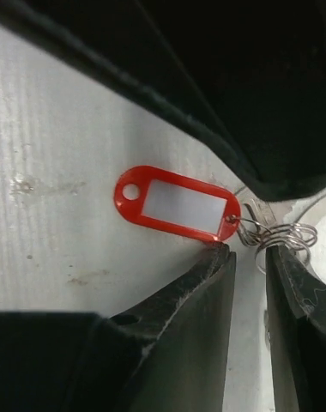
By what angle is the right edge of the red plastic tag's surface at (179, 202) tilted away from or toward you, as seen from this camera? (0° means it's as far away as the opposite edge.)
away from me by 12°
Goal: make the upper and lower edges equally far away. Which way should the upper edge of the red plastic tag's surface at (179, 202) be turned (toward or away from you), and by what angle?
0°
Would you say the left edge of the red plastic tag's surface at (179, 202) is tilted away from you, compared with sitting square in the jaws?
no
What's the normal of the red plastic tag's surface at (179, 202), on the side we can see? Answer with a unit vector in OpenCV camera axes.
(0.16, 0.00, -0.99)
